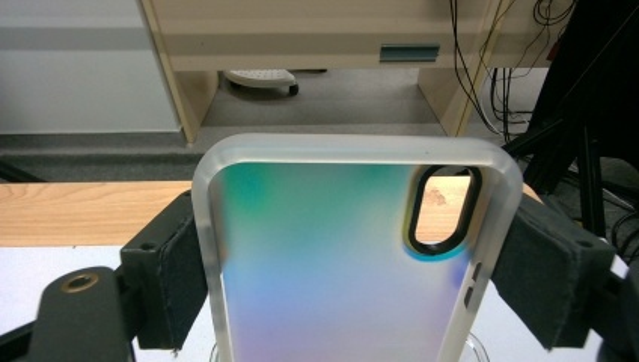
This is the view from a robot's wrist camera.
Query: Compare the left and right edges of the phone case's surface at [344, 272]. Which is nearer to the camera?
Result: the left edge
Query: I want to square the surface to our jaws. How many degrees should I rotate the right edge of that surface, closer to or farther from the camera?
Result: turn it 4° closer to the camera
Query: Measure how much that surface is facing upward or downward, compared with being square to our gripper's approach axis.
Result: 8° downward
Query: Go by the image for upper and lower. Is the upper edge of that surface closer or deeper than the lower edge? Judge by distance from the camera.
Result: closer
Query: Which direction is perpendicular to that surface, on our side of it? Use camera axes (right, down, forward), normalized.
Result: (0.08, 0.44, -0.89)
